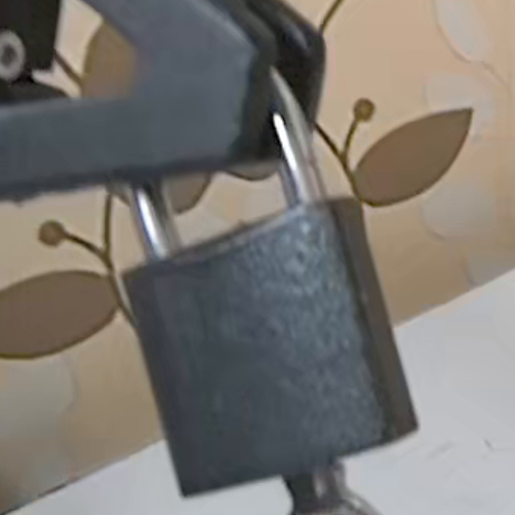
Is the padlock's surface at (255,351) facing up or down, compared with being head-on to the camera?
down
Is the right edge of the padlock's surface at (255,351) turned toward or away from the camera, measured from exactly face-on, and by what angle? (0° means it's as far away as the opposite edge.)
28 degrees toward the camera
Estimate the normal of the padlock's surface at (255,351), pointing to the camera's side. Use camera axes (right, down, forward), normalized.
x=-0.45, y=0.11, z=-0.88
